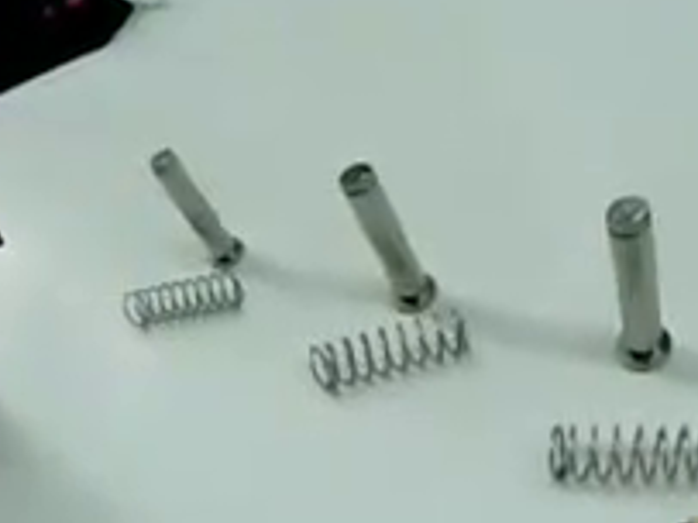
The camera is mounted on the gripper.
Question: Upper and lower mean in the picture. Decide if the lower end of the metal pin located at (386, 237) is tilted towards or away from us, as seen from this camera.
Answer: Away from us.

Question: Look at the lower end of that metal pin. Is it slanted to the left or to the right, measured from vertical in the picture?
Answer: To the right.

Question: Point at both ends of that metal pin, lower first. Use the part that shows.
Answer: (422, 308) and (350, 166)

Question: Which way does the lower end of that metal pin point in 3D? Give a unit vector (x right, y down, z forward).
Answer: [0.38, 0.65, 0.66]

